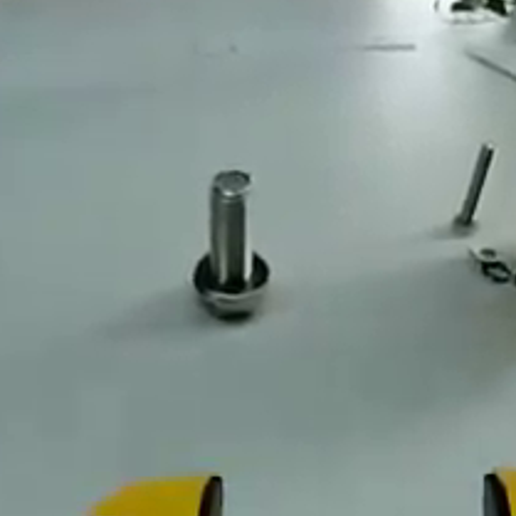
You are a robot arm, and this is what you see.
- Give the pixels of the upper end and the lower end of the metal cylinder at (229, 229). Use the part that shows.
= (226, 171) and (232, 287)
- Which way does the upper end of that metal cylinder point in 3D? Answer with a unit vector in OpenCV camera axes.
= x=-0.02, y=-0.80, z=-0.60
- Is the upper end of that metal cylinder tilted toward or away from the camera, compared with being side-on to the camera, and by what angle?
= 34° toward
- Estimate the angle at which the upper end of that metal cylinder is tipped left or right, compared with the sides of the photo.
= 3° left
